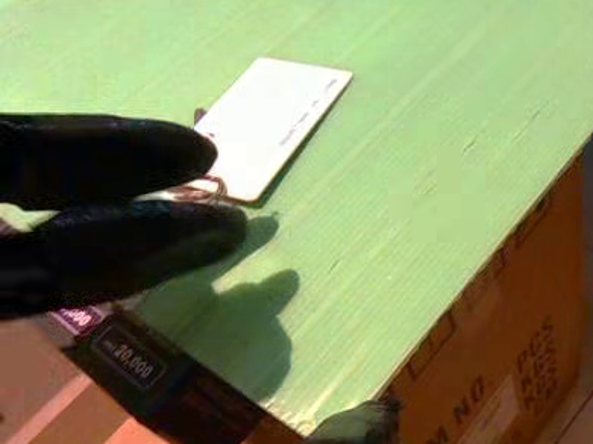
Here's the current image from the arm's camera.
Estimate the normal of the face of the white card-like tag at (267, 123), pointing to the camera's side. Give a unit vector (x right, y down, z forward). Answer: [-0.35, -0.64, -0.69]
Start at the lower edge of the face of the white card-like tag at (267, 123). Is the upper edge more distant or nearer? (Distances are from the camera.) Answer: more distant
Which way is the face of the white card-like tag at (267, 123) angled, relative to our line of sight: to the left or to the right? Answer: to the left
